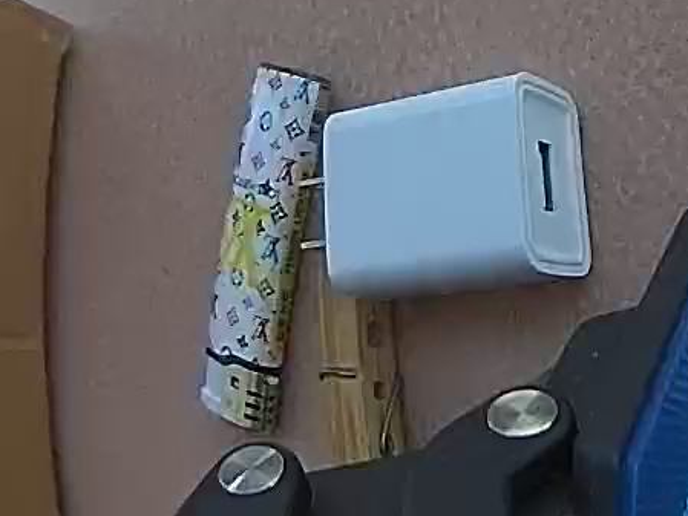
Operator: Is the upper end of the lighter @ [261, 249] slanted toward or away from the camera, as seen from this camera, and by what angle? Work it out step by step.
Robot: Ends: upper [293, 69]; lower [243, 430]
Axis, lower to upper (right, down, forward): x=0.18, y=-0.98, z=-0.10
Result: 6 degrees toward
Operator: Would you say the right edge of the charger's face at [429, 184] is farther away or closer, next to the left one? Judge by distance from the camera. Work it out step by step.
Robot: Normal (right, down, forward): x=-0.67, y=-0.06, z=-0.74
Result: closer
